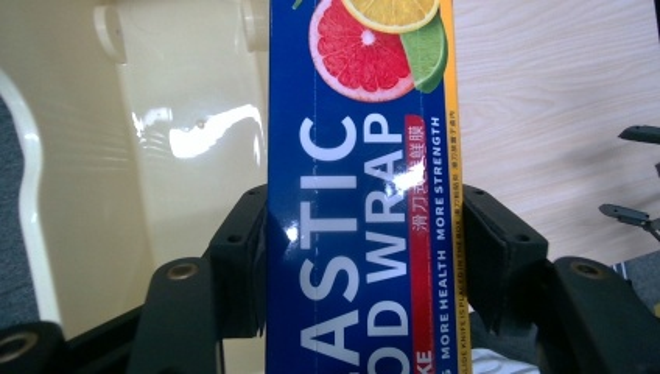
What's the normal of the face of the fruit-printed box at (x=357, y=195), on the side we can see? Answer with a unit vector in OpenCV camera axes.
(0.02, -0.12, -0.99)
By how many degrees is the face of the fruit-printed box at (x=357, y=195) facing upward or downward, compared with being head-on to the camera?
5 degrees upward
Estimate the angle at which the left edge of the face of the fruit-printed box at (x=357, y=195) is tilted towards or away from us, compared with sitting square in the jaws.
1 degree towards us
